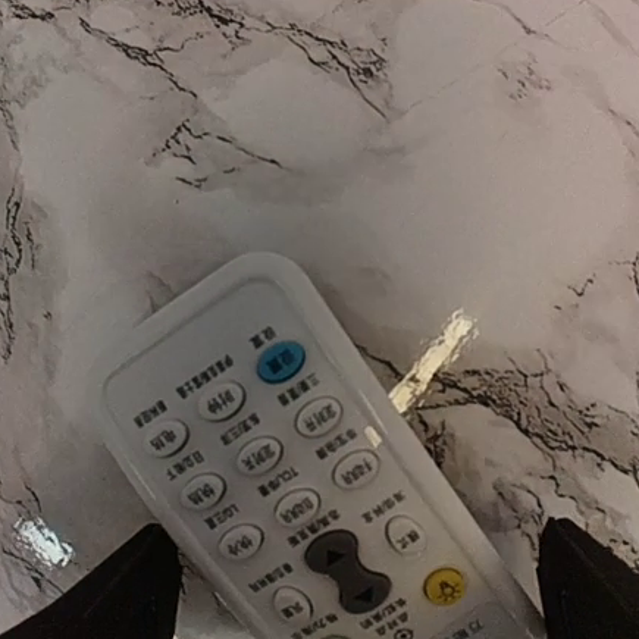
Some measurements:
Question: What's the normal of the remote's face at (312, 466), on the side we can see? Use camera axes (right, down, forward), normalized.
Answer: x=0.00, y=-0.06, z=-1.00

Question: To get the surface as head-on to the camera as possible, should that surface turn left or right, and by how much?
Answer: turn it right by 1°

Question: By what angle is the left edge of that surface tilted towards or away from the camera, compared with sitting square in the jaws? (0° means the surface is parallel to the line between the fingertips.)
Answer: towards by 5°

